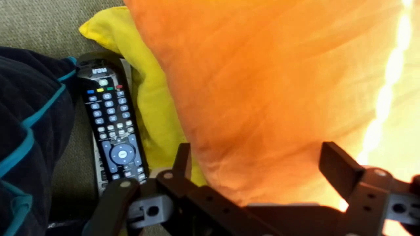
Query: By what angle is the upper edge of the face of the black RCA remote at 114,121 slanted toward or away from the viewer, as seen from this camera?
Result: 12° toward.
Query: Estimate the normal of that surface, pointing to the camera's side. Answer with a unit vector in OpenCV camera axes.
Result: (0.33, 0.19, -0.92)
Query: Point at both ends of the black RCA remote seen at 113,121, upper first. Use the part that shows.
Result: 95,52 and 130,186
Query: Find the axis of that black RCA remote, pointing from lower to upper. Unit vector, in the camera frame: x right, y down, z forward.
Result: (-0.16, -0.96, -0.23)
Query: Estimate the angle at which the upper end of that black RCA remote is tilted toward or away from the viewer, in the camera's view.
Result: 10° toward.
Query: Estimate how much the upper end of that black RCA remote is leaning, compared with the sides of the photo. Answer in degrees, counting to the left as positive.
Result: 15
